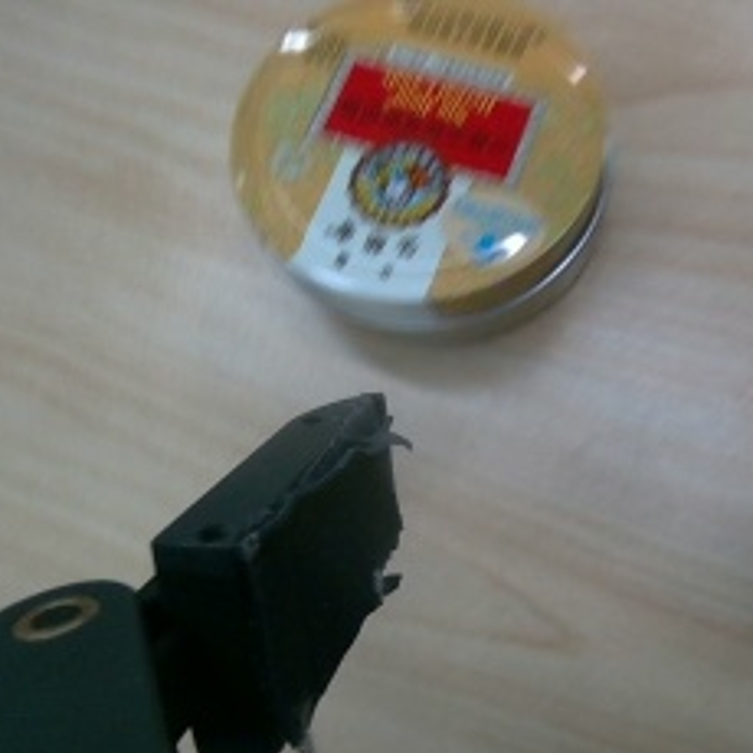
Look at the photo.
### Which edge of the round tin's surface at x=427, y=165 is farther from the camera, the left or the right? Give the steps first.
Normal (right, down, forward): [-0.28, -0.30, -0.91]
Result: left

